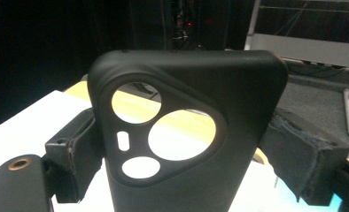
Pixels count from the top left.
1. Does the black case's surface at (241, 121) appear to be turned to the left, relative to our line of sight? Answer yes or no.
No.
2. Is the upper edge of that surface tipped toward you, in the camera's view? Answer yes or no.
Yes.
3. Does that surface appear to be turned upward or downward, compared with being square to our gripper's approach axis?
Downward.
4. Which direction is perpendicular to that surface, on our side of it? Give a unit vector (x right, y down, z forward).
[0.13, 0.45, -0.88]
